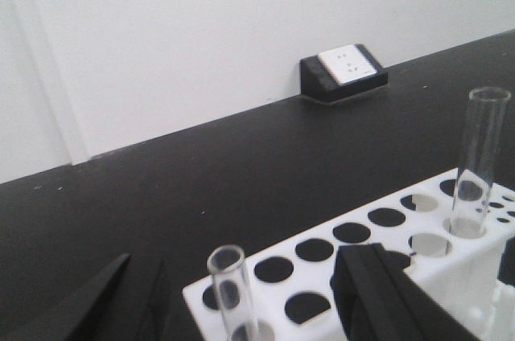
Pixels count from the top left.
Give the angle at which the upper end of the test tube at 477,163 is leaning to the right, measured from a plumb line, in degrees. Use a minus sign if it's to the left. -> 0
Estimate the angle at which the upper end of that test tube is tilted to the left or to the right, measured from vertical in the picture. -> 9 deg right
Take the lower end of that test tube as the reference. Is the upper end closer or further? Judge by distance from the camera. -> closer
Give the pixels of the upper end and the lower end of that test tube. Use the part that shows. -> 489,87 and 464,237
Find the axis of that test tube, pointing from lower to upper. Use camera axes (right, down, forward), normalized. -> x=-0.16, y=-0.83, z=-0.54
